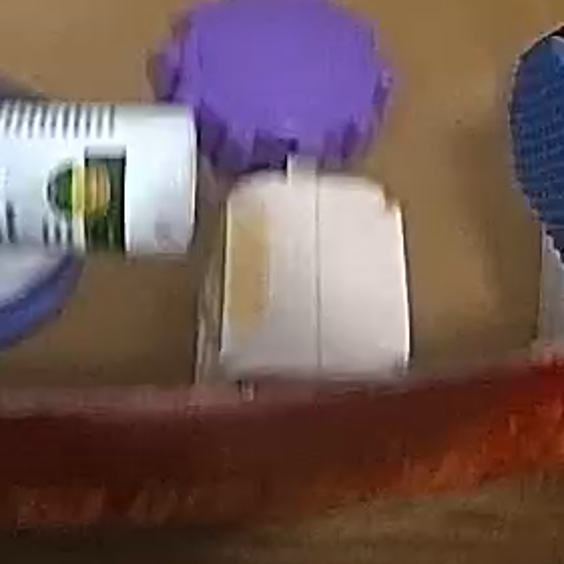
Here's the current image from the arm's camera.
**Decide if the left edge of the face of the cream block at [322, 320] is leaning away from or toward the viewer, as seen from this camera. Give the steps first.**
Normal (right, down, forward): (0.17, -0.52, -0.84)
Result: Toward.

